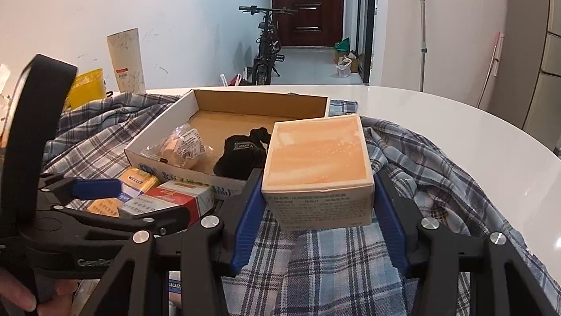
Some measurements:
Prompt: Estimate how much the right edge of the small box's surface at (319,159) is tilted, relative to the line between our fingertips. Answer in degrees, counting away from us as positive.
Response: -6

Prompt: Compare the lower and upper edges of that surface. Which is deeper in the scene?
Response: The upper edge.

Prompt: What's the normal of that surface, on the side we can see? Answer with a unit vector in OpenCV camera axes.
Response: x=-0.20, y=-0.64, z=-0.74

